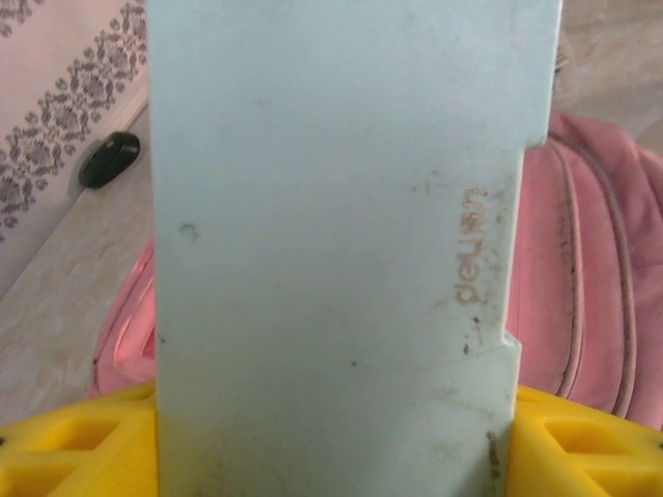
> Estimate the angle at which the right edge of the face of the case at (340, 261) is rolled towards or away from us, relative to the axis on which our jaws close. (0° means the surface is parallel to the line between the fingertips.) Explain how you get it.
Normal (right, down, forward): [-0.02, 0.10, -0.99]
Line between the fingertips: [1.00, 0.01, 0.01]
Result: 2° towards.
